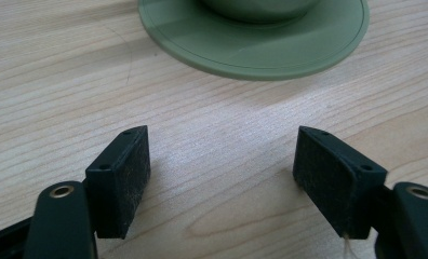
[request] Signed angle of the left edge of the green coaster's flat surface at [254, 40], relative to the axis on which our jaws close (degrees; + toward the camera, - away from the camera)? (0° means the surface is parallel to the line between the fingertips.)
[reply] 0
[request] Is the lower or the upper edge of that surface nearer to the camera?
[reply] the lower edge
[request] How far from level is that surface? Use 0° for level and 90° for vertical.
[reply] 1 degree
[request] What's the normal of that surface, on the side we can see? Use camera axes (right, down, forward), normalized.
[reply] [0.05, -0.47, -0.88]
